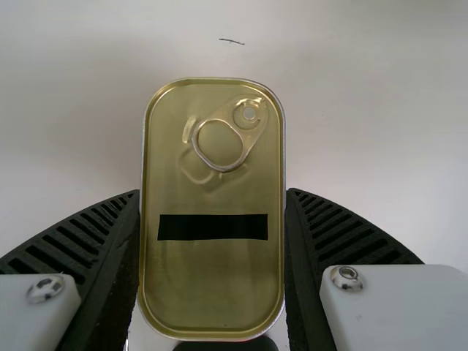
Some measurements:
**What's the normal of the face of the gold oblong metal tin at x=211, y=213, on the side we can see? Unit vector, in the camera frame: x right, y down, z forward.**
[0.01, -0.08, -1.00]

